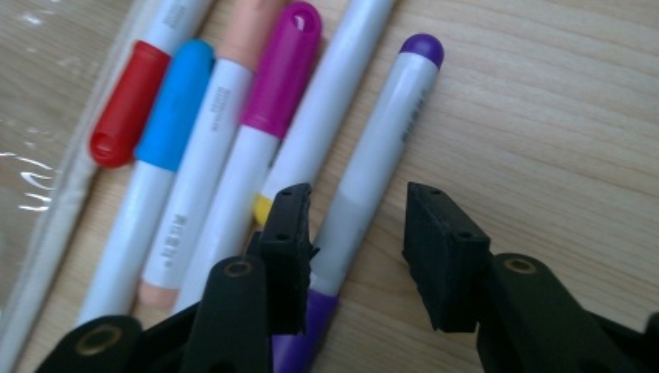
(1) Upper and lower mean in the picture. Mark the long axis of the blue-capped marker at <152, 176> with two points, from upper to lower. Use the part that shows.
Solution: <199, 40> and <100, 326>
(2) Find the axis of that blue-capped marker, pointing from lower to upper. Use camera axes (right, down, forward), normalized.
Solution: x=0.33, y=-0.94, z=0.00
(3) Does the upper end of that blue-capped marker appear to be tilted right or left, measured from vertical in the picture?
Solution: right
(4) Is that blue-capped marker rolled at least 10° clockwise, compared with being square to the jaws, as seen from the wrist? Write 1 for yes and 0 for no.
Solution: 1
